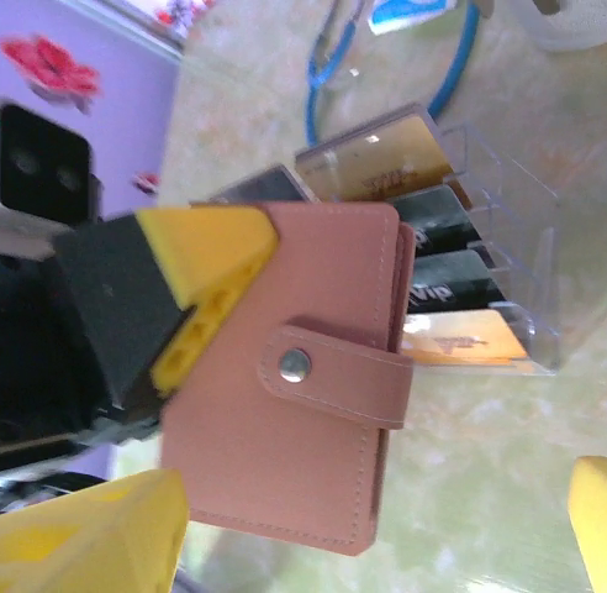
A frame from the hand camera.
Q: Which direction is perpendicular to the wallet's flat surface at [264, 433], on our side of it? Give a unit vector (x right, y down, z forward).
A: (-0.40, -0.14, -0.91)
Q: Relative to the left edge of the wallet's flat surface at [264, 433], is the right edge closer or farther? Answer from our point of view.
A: closer
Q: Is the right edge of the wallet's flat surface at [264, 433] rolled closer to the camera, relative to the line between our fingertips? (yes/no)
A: yes
